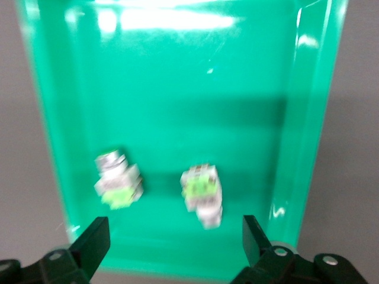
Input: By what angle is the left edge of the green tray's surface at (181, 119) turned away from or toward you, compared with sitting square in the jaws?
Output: away from me by 6°
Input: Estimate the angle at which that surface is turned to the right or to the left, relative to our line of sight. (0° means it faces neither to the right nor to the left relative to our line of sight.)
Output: to the left by 9°
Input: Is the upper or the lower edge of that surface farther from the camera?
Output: the lower edge
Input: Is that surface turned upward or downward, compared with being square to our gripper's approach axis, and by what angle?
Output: downward by 15°
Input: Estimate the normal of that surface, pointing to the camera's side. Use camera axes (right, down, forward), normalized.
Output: (-0.12, 0.33, -0.94)
